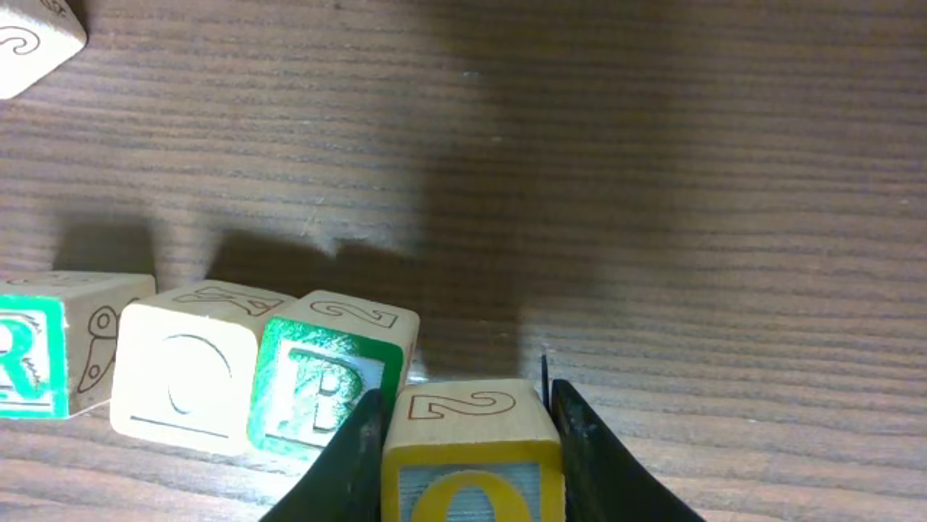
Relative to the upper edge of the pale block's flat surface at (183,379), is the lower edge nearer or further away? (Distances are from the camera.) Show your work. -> Normal (right, down, forward): x=-0.01, y=0.16, z=-0.99
Result: further away
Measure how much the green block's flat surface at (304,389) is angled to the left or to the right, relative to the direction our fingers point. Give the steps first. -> Normal (right, down, forward): x=-0.02, y=0.10, z=-0.99
Fingers: x=0.00, y=-0.42, z=0.91
Result: left by 2°
